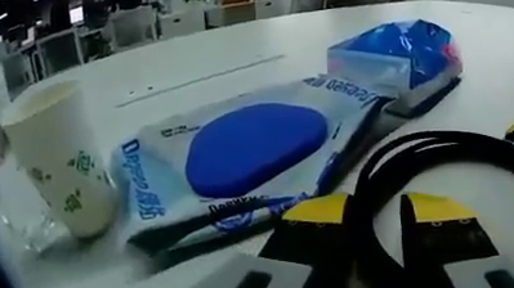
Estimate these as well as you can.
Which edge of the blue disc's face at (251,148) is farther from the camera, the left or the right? Left.
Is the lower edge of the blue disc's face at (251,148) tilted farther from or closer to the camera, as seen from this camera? Closer.
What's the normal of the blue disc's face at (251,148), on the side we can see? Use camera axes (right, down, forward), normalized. x=-0.17, y=-0.79, z=-0.59
